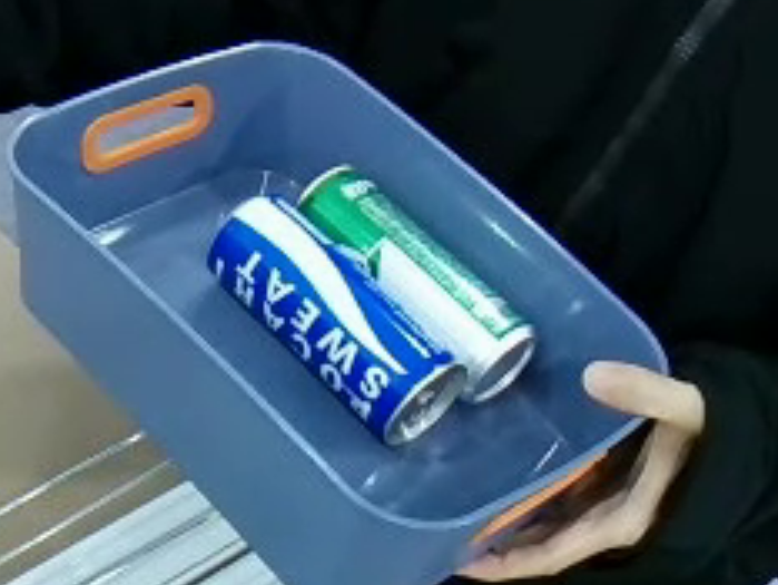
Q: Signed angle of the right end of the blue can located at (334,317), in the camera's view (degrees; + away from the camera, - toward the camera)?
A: -23
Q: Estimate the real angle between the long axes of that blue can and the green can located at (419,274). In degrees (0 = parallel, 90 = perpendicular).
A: 1°
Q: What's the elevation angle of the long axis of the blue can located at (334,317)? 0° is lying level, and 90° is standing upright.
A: 2°
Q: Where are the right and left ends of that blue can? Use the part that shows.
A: (439,419) and (225,218)
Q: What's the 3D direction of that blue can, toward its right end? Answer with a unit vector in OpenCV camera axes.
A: x=0.68, y=0.63, z=-0.37
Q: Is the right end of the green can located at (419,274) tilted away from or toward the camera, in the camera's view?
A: Toward
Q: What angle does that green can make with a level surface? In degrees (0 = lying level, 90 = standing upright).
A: 2°
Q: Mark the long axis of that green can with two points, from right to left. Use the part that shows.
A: (524,370) and (312,182)
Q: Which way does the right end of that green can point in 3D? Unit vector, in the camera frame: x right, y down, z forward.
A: x=0.68, y=0.62, z=-0.38
